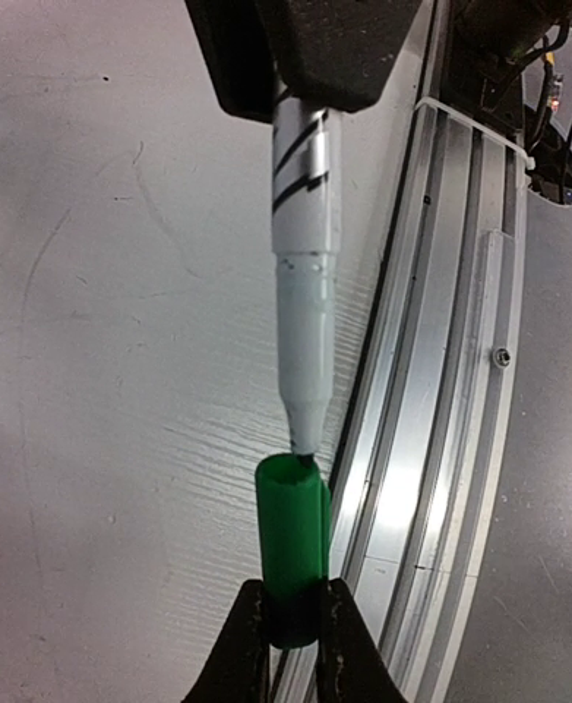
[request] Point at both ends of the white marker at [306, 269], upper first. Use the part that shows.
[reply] [306, 83] and [305, 454]
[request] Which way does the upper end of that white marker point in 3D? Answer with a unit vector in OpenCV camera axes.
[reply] x=-0.01, y=-0.98, z=-0.22
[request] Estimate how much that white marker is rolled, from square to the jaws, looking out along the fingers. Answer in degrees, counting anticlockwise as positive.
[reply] 0
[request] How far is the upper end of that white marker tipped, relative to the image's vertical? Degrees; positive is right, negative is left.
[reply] 0
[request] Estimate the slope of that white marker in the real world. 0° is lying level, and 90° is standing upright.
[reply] 26 deg
